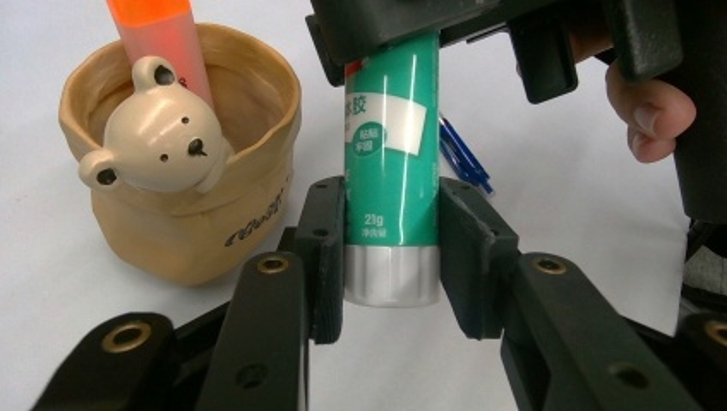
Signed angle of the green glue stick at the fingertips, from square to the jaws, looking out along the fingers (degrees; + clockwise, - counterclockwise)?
1
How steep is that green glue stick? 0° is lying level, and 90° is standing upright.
34°
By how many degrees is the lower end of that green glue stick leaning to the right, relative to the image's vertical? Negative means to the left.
-2
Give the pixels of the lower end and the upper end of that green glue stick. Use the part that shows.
388,306 and 396,33
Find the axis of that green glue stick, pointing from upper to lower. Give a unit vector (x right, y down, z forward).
x=-0.02, y=1.00, z=0.07
